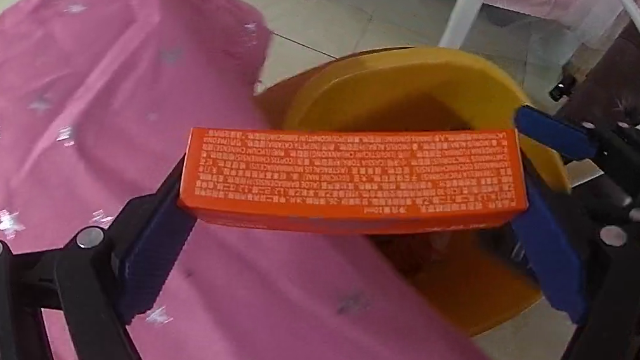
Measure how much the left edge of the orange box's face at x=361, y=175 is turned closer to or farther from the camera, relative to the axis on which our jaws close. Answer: farther by 1°
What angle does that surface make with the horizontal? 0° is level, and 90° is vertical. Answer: 8°
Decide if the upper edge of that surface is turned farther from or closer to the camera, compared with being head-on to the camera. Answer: farther
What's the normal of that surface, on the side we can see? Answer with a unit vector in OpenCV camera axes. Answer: (-0.07, -0.35, -0.94)
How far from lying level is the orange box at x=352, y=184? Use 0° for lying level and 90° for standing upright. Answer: 6°
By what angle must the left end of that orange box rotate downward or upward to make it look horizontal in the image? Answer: turn it up by 1°
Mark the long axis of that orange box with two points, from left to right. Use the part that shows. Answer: x=179, y=177 and x=525, y=173
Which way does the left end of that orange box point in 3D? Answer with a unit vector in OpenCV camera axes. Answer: (-1.00, 0.00, 0.07)
